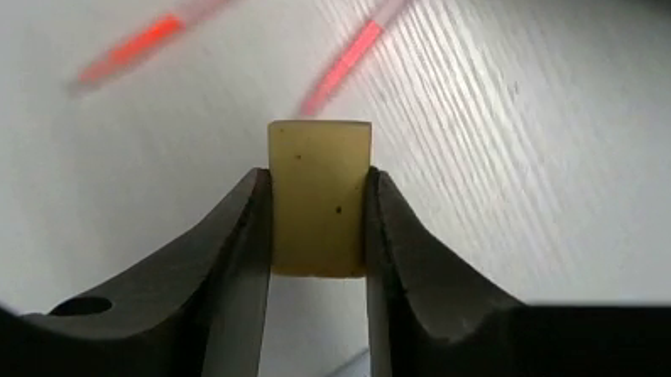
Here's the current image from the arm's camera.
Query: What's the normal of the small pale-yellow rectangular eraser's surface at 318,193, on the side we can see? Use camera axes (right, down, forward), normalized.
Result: [-0.01, 0.06, -1.00]
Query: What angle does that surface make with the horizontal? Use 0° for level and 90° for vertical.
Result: 1 deg
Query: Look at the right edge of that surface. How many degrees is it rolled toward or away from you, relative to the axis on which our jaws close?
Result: away by 1 deg
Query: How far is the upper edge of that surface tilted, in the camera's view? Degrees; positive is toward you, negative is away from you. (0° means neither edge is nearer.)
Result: 4
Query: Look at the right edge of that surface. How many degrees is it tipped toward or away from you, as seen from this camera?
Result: toward by 2 deg
